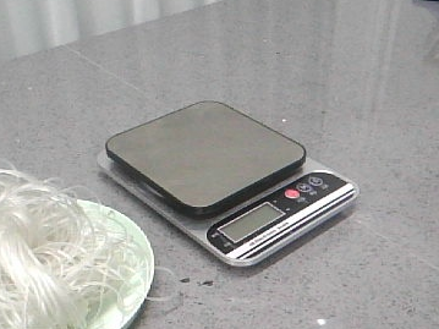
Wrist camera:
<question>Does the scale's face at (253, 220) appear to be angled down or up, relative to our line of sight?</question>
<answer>up</answer>
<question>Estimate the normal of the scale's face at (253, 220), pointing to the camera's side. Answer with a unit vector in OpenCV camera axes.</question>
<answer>[0.06, -0.80, -0.60]</answer>
